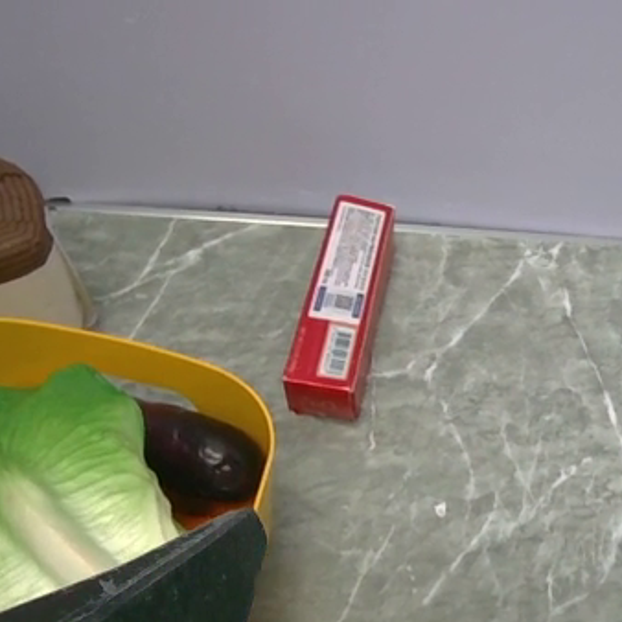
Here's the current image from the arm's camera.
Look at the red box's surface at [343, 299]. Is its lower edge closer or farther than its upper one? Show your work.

Normal (right, down, forward): x=0.00, y=-0.64, z=-0.77
Result: closer

